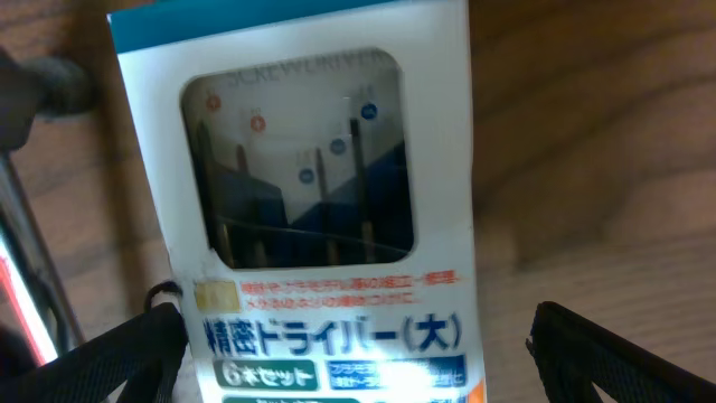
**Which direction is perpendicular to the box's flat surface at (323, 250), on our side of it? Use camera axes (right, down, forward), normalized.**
x=-0.07, y=0.13, z=-0.99

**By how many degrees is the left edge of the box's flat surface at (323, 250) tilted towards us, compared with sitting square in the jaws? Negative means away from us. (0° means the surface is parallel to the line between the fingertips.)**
-4

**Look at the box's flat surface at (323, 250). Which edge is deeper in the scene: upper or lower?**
Lower.

